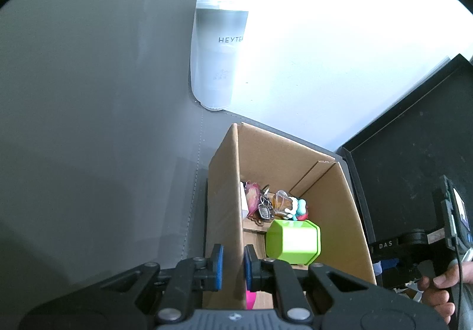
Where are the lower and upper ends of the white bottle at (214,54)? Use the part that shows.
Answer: (210,111) and (221,0)
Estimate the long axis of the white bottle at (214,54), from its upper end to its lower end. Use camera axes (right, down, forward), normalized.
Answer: x=-0.12, y=0.65, z=0.75
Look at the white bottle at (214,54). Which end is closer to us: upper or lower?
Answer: the upper end
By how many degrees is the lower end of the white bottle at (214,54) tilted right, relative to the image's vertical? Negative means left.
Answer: -6
